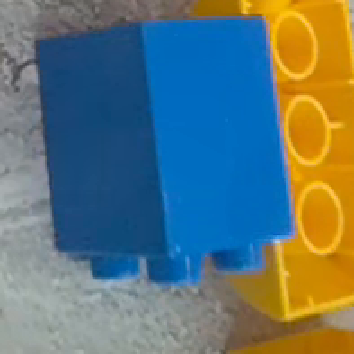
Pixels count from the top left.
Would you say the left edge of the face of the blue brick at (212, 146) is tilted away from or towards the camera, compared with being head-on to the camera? Towards.
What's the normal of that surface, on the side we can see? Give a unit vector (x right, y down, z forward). x=0.66, y=-0.04, z=-0.75
